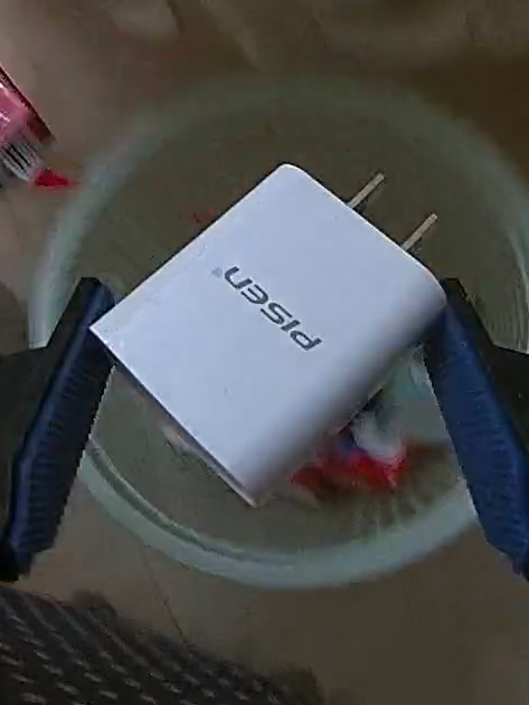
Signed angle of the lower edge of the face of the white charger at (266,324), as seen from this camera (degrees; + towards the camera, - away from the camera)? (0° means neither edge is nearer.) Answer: 20
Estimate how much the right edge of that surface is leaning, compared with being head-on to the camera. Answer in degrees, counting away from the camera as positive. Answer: 1
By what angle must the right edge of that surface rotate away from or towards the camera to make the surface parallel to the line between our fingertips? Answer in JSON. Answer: {"turn": "towards", "degrees": 1}
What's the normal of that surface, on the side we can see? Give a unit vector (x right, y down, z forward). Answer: (0.02, -0.31, -0.95)
